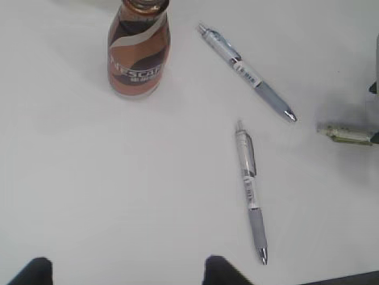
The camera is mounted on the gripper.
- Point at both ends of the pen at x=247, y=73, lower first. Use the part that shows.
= x=295, y=122 and x=199, y=23
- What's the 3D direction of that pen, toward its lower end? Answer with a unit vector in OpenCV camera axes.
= x=0.67, y=0.74, z=-0.09
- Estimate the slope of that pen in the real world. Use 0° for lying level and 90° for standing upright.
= 0°
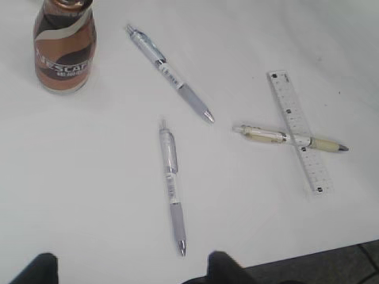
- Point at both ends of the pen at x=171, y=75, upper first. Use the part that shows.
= x=128, y=24 and x=212, y=123
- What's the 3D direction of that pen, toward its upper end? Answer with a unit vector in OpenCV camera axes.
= x=-0.65, y=-0.76, z=-0.01
